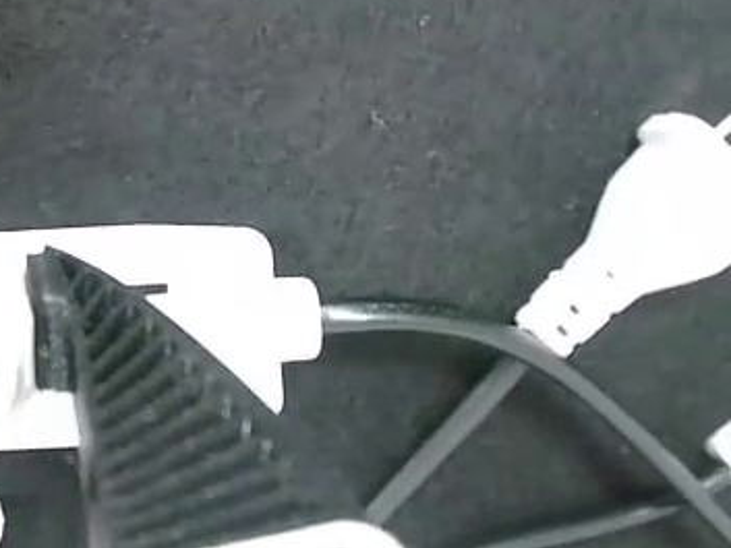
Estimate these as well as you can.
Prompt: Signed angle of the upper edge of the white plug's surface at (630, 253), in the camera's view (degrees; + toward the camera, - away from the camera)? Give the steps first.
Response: Normal (right, down, forward): (0.03, 0.04, -1.00)
Result: 1

